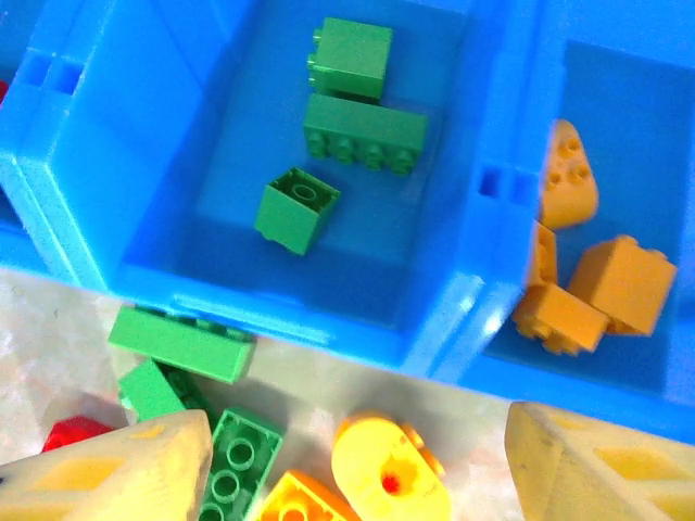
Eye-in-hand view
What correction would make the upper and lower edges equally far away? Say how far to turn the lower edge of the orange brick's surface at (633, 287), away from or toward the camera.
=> turn it 8° away from the camera
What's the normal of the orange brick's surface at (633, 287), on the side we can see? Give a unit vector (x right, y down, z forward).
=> [0.01, -0.16, -0.99]
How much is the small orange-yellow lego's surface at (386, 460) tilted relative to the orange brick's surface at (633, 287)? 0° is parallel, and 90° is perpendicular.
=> 1°
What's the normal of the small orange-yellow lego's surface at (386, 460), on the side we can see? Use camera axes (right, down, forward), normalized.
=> [0.02, -0.18, -0.98]
